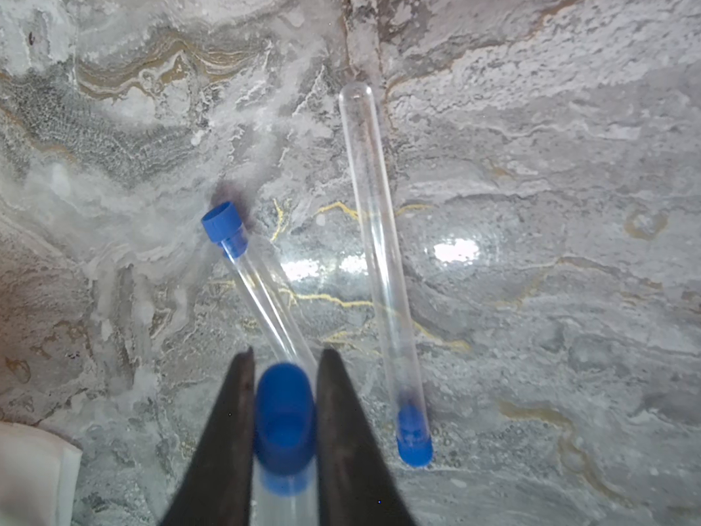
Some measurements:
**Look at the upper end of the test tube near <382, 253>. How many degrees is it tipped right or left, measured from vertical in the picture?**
10° left.

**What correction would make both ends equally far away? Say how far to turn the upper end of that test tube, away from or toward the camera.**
Turn it 33° away from the camera.

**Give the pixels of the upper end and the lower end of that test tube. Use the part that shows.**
<351, 83> and <421, 466>

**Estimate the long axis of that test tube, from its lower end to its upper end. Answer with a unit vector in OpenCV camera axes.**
(-0.17, -0.86, -0.49)

